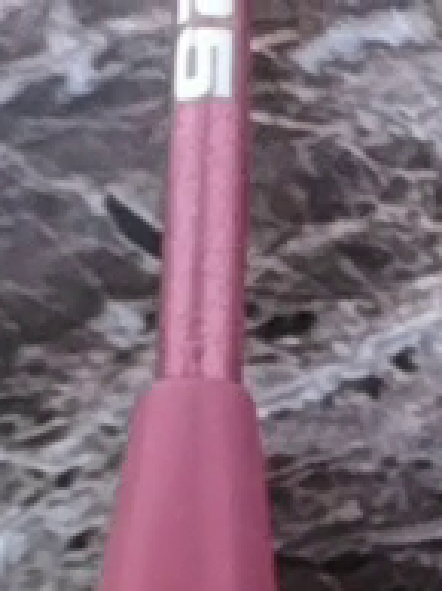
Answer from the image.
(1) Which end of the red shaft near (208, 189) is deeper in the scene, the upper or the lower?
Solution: the upper end
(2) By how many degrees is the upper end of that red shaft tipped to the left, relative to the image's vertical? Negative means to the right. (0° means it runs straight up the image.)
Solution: -1
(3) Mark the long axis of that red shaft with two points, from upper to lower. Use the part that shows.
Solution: (212, 0) and (203, 377)
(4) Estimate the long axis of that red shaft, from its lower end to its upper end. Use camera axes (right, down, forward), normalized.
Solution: (0.02, -0.87, 0.48)
